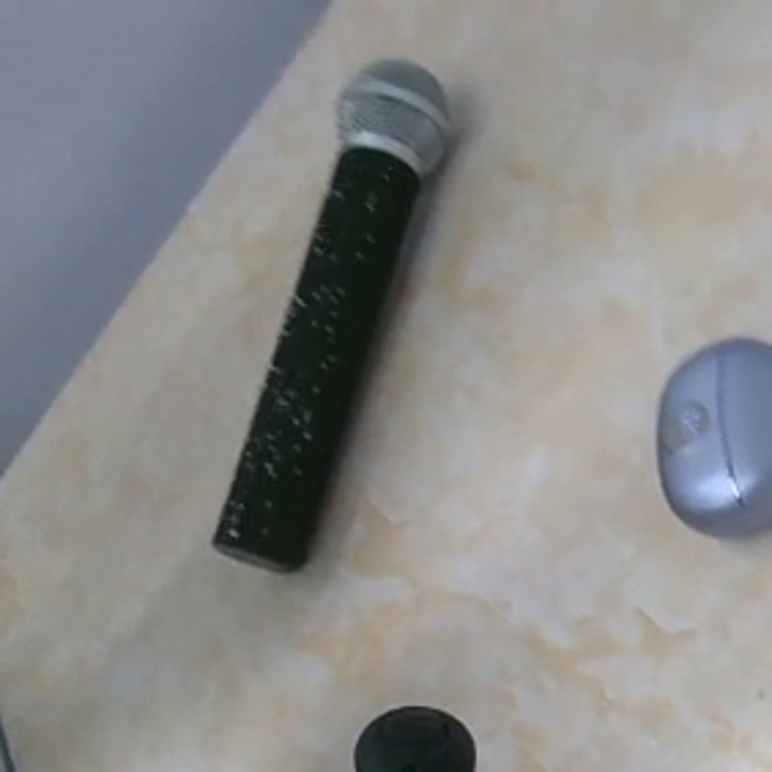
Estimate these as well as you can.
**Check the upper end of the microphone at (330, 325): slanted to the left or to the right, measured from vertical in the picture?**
right

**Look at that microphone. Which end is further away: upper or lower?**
upper

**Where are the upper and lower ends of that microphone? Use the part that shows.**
(410, 63) and (258, 565)

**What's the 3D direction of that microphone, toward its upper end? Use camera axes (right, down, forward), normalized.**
(0.28, -0.91, 0.30)

